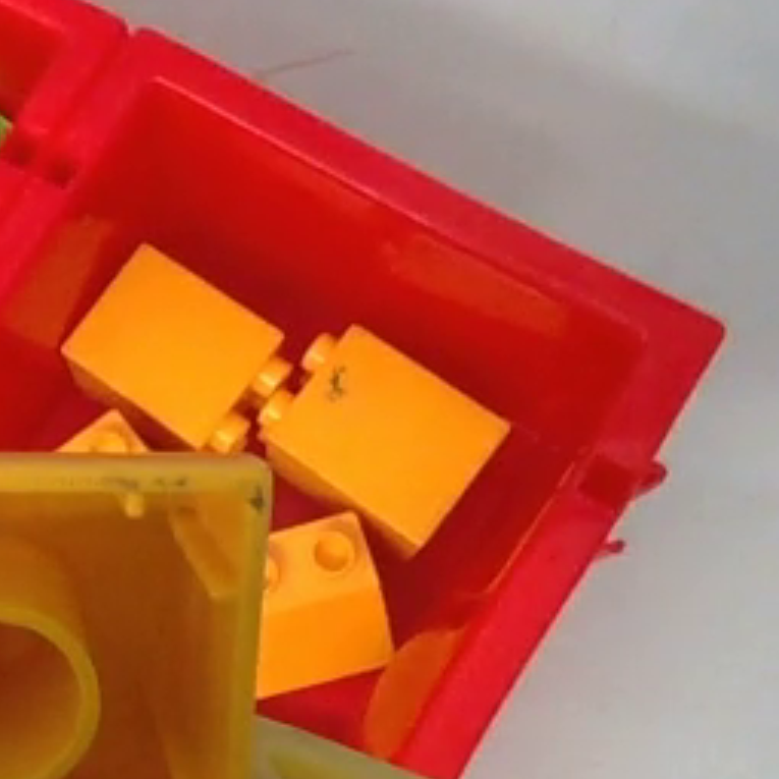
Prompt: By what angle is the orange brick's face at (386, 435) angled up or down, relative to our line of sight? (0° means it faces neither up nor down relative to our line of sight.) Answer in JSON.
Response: {"direction": "up", "degrees": 13}

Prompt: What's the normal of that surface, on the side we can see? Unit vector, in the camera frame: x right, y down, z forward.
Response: [0.12, -0.26, -0.96]

